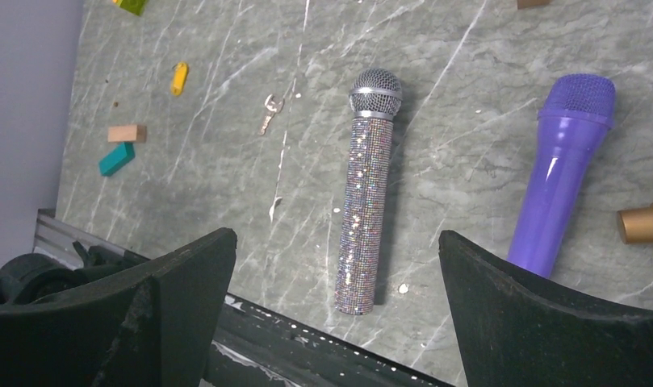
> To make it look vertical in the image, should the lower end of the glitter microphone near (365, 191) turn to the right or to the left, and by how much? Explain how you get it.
Ends: lower (353, 314); upper (376, 68)
Result: turn it 5 deg right
